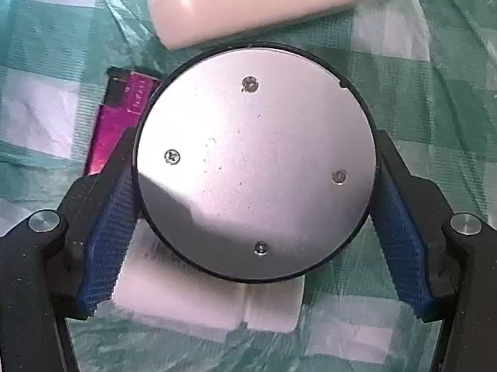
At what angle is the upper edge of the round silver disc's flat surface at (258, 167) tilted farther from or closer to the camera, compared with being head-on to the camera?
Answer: 6 deg closer to the camera
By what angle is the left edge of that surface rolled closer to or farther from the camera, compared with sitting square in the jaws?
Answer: 1 deg farther from the camera
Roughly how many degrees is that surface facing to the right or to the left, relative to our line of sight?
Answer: 0 deg
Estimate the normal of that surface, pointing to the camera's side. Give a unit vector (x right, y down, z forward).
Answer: x=-0.03, y=0.14, z=-0.99
